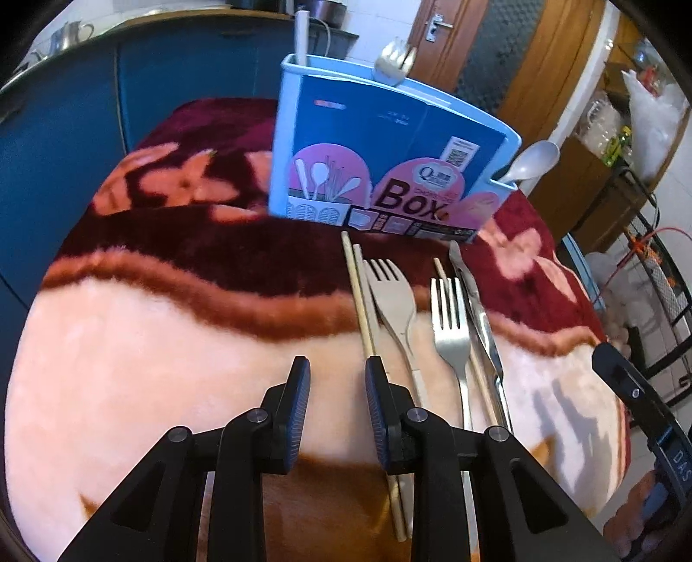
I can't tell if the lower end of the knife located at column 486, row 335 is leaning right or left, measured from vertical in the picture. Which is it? right
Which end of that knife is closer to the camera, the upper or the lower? lower
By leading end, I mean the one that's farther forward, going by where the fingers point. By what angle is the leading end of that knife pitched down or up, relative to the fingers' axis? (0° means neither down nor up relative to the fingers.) up by 43 degrees
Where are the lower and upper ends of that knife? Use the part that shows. column 509, row 432 and column 451, row 241
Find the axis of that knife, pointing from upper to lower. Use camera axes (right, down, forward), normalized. x=0.10, y=0.82, z=-0.56
